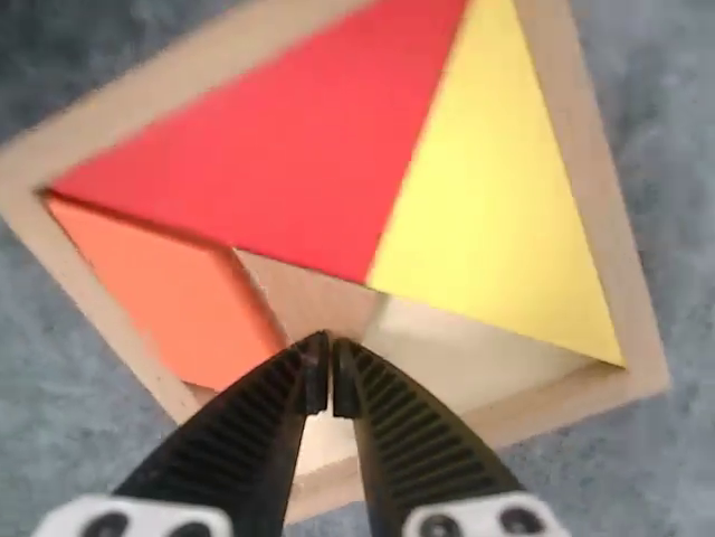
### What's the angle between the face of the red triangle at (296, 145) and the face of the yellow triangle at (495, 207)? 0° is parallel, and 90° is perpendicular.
1°.

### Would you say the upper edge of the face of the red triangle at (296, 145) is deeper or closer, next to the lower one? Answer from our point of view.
Closer.

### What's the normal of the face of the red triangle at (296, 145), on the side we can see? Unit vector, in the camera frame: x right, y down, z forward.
[0.05, 0.42, -0.91]

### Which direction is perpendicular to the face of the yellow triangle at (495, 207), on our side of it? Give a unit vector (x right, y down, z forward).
[0.04, 0.44, -0.90]

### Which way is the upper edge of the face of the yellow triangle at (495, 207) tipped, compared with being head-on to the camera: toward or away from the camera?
Toward.

